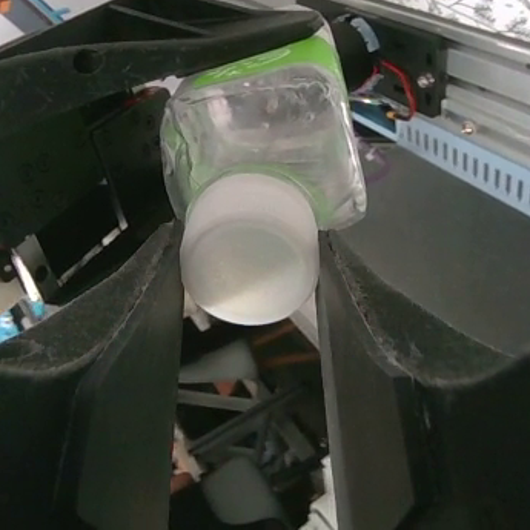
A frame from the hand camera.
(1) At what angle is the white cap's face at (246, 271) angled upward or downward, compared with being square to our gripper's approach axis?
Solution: 33° up.
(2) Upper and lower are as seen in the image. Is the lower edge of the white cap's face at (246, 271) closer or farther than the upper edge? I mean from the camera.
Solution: Farther.
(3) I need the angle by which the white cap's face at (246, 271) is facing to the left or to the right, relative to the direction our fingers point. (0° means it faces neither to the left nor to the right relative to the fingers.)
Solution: 4° right.
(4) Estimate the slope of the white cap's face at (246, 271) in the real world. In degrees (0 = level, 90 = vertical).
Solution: 66°.
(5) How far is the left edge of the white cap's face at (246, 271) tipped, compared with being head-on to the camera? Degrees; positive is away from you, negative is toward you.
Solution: -3
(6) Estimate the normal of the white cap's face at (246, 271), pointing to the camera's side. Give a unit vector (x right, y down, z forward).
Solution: (0.07, 0.45, -0.89)
